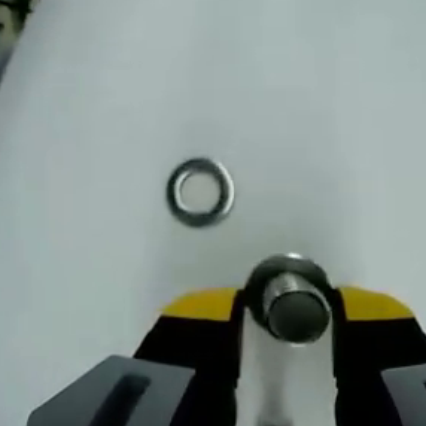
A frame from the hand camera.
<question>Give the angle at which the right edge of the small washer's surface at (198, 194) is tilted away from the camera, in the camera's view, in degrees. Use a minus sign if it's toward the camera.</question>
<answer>-13</answer>
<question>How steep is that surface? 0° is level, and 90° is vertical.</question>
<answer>0°</answer>
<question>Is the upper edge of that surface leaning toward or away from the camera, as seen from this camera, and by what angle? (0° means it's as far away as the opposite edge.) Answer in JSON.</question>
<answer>{"direction": "away", "degrees": 11}</answer>
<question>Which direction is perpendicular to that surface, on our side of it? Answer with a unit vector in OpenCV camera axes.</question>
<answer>[-0.18, -0.13, -0.97]</answer>
